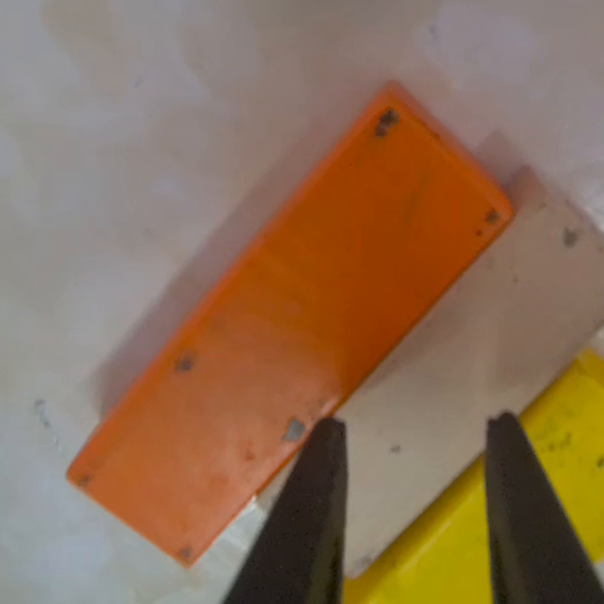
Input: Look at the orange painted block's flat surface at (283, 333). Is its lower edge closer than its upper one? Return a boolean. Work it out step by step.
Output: Normal (right, down, forward): [-0.15, 0.47, -0.87]
Result: false
